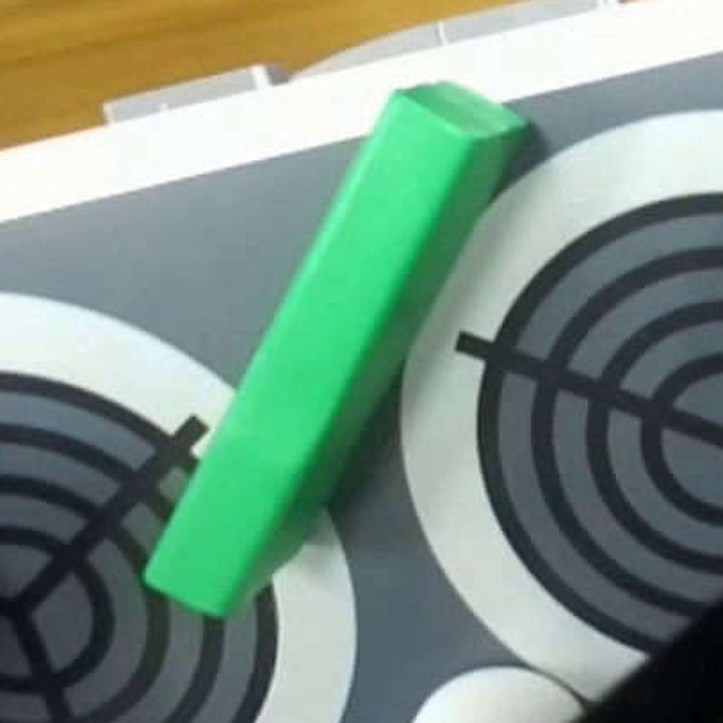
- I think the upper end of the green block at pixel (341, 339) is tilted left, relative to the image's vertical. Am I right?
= No.
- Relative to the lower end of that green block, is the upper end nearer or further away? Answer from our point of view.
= Nearer.
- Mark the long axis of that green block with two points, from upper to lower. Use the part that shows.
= (470, 90) and (200, 612)
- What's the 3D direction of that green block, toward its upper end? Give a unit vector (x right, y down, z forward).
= [0.38, -0.83, -0.41]
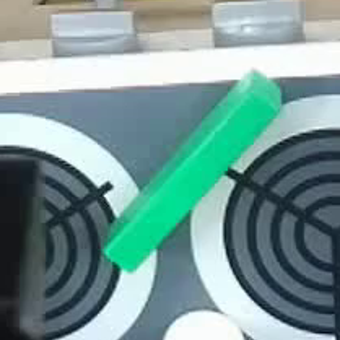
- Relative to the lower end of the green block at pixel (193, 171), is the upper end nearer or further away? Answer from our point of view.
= Nearer.
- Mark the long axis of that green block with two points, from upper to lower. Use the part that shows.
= (273, 82) and (111, 261)
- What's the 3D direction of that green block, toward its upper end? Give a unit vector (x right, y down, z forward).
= [0.63, -0.70, -0.33]
